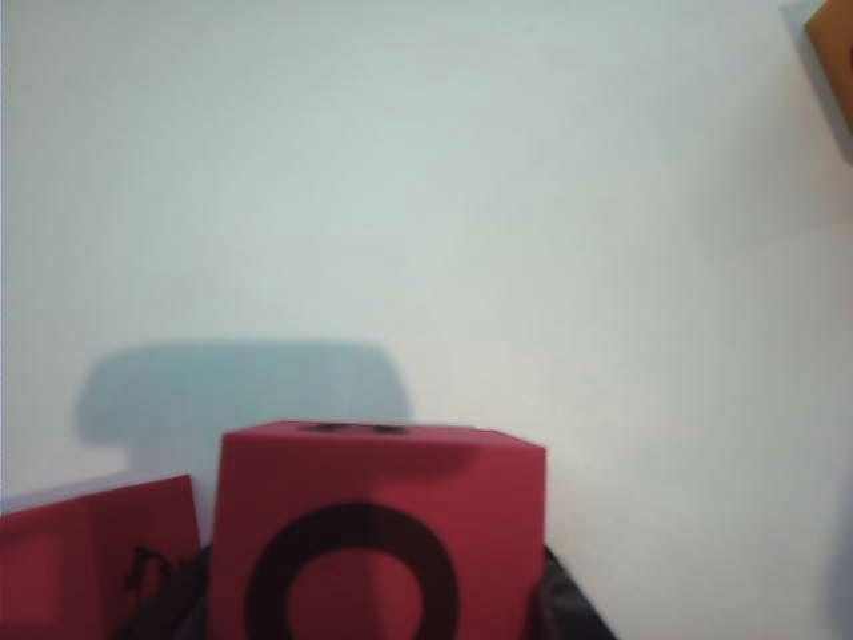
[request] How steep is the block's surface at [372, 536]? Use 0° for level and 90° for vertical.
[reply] 10 degrees
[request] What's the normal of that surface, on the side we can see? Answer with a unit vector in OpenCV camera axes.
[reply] (0.07, -0.02, -1.00)
